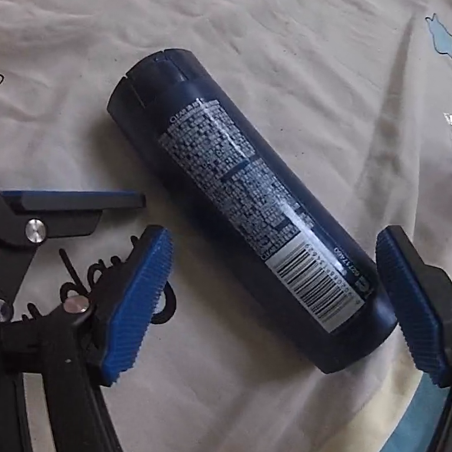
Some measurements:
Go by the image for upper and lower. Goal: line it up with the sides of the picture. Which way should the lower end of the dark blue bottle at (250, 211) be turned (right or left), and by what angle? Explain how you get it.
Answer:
Ends: lower (373, 350); upper (135, 64)
Result: Turn it 40° left.
